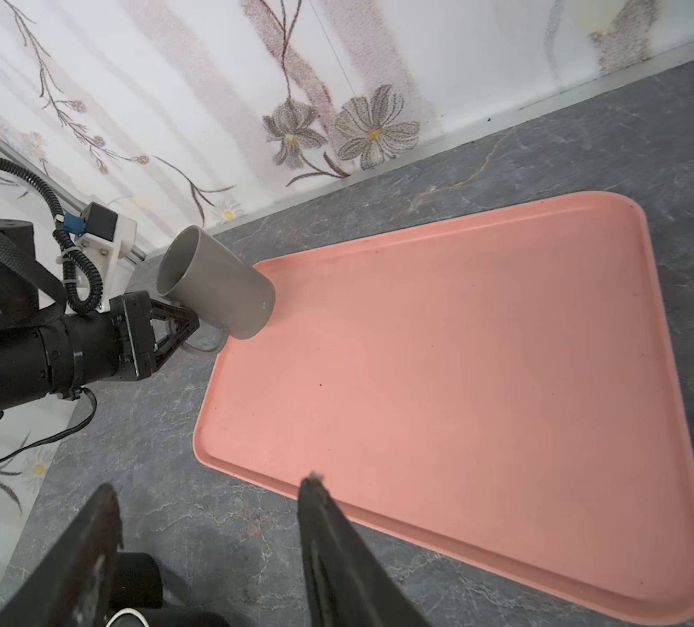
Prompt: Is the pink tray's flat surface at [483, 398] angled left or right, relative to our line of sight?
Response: Left.

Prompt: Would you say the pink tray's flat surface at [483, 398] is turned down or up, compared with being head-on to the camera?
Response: Up.

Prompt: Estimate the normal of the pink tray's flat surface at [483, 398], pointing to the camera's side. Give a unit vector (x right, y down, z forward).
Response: x=-0.41, y=-0.47, z=-0.78

